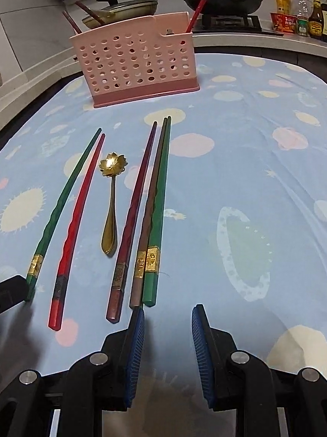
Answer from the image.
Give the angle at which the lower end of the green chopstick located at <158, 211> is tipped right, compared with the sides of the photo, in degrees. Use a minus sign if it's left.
-6
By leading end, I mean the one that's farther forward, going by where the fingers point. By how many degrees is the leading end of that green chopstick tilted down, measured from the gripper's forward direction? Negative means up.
-44
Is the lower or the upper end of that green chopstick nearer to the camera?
The lower end.
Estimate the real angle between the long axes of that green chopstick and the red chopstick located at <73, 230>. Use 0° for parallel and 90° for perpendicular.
5 degrees.
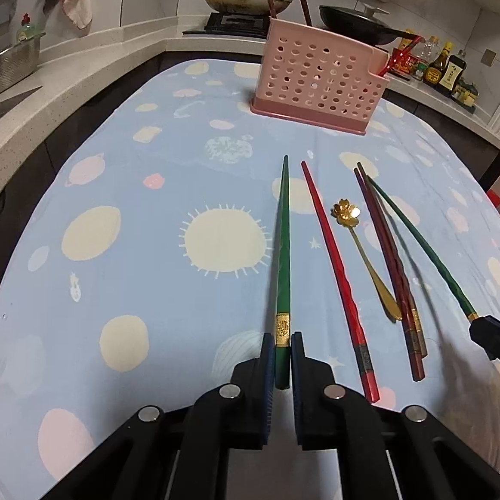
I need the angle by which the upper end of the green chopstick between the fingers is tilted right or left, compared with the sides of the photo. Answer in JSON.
{"direction": "none", "degrees": 0}
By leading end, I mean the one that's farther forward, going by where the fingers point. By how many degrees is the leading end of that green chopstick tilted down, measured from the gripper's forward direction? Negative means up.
-30
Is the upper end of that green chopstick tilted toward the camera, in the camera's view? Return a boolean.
False
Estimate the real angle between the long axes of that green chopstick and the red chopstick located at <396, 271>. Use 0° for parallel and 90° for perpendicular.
10 degrees.
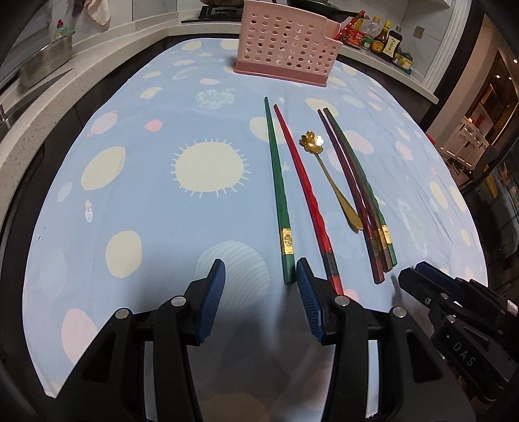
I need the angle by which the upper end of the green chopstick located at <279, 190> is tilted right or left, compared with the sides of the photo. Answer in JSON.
{"direction": "left", "degrees": 8}
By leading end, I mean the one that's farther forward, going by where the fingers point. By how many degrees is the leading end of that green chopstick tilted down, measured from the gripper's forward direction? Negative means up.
-43
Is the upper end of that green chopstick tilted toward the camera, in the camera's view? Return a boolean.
False
